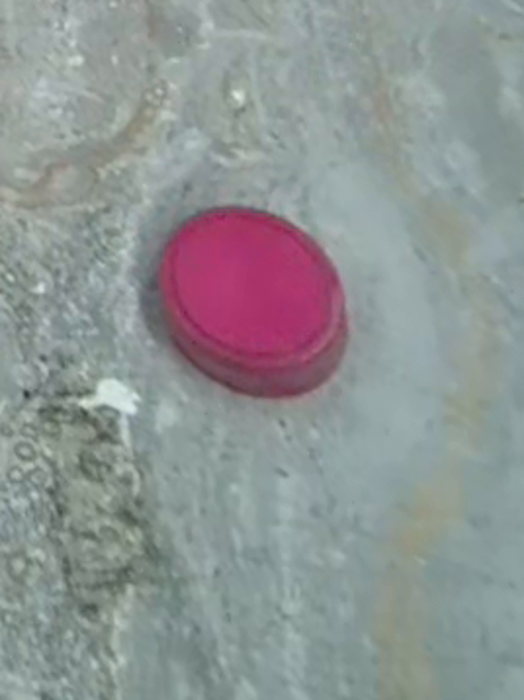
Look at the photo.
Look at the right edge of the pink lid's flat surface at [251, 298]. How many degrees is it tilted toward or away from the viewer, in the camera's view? 0 degrees
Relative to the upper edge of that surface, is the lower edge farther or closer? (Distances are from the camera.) closer
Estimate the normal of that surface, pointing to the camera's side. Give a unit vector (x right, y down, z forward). (0.00, -0.38, -0.92)
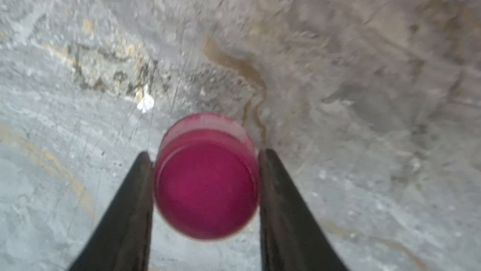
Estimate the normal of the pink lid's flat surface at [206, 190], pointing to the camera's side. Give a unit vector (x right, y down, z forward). (0.02, 0.41, -0.91)
